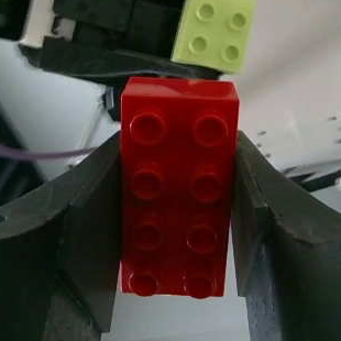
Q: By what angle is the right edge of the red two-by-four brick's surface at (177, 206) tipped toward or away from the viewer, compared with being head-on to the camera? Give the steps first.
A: Normal (right, down, forward): x=-0.07, y=0.41, z=-0.91
Result: toward by 4 degrees
